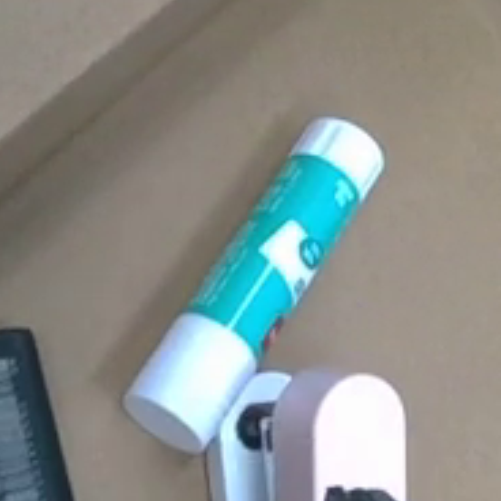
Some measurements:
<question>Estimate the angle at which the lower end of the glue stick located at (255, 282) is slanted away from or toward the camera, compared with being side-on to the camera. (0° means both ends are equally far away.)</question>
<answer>toward by 25°</answer>
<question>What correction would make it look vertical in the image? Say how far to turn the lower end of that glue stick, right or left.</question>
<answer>turn it right by 33°</answer>
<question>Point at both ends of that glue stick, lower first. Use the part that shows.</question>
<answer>(156, 437) and (356, 126)</answer>
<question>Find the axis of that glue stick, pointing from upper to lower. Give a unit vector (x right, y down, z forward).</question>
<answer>[-0.49, 0.75, -0.44]</answer>
